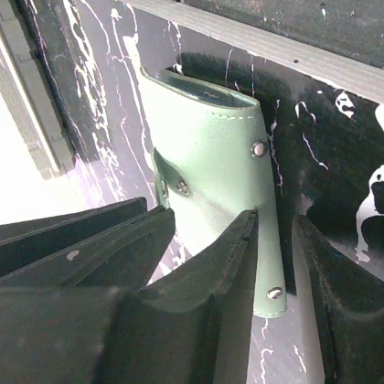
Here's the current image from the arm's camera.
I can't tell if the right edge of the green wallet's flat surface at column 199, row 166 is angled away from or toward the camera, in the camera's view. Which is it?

toward

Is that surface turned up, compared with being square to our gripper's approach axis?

yes

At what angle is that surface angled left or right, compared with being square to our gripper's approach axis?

42° left

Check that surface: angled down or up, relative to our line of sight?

down

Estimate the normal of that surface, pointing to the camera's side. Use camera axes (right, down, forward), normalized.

(-0.78, 0.49, -0.40)

